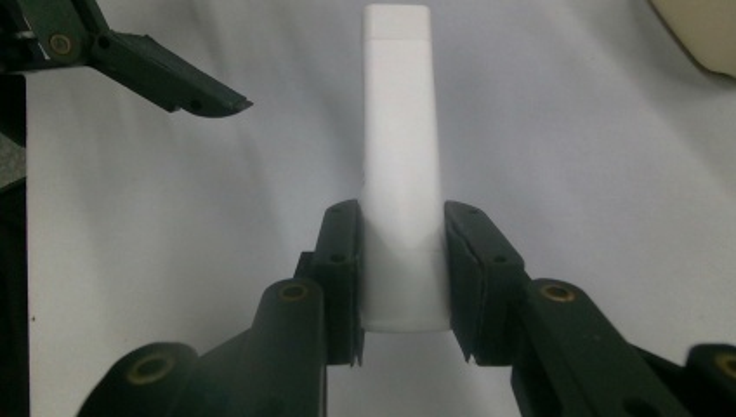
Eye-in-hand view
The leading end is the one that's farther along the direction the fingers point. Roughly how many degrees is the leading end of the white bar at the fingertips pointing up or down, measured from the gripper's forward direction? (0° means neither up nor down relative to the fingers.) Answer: Up by 60 degrees.
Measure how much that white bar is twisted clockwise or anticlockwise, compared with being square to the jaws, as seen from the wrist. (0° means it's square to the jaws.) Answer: 0 degrees.
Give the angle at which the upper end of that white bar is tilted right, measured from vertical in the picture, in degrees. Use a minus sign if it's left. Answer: -1
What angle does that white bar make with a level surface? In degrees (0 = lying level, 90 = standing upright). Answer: 5 degrees.
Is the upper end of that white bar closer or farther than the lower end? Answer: Farther.
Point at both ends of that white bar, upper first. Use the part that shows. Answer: [399, 3] and [406, 331]
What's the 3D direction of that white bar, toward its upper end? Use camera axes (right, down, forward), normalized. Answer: [0.00, -0.98, 0.22]
